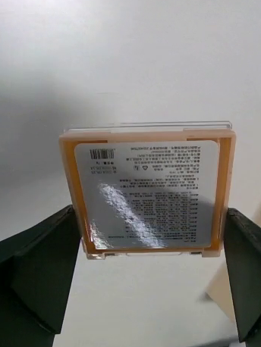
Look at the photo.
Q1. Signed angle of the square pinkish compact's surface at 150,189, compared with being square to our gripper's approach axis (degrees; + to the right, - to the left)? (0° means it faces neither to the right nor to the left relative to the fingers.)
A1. 2

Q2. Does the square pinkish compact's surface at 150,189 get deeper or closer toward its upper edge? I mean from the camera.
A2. Closer.

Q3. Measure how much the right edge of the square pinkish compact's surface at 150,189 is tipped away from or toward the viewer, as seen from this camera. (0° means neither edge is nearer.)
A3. Toward the viewer by 1°.

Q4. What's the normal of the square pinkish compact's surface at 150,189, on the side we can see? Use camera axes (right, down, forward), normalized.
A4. (-0.07, 0.51, -0.86)

